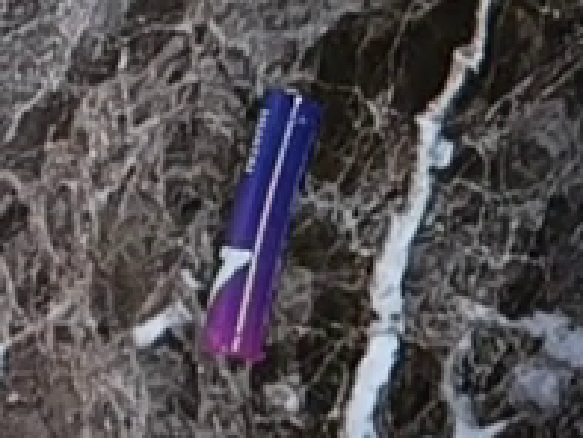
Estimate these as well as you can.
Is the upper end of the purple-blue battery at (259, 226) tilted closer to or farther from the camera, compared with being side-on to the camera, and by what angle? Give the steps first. Ends: upper (298, 94); lower (228, 359)
Axis, lower to upper (right, down, forward): x=0.27, y=-0.96, z=0.07
Result: Farther by 3°.
